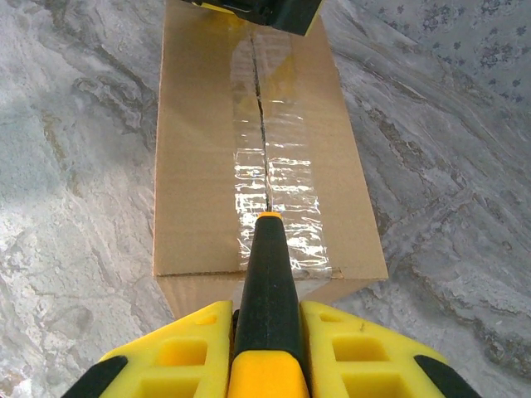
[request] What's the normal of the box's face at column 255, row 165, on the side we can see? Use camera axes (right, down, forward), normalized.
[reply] (0.21, -0.44, -0.88)
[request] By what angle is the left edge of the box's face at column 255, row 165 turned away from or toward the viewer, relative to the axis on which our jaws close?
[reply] 13° toward
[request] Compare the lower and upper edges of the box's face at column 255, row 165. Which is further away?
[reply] upper
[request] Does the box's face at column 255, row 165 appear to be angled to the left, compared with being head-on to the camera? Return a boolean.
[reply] false
